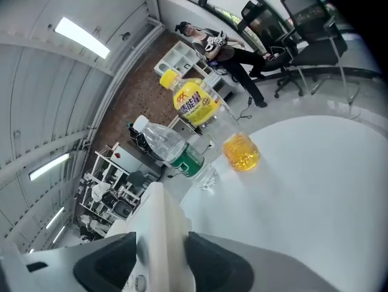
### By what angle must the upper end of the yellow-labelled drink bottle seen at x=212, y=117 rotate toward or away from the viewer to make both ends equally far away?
turn it away from the viewer by 23°

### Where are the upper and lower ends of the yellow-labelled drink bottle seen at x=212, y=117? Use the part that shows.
x=163, y=74 and x=251, y=168

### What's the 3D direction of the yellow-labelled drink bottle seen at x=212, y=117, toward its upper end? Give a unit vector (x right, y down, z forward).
x=-0.69, y=-0.63, z=-0.35

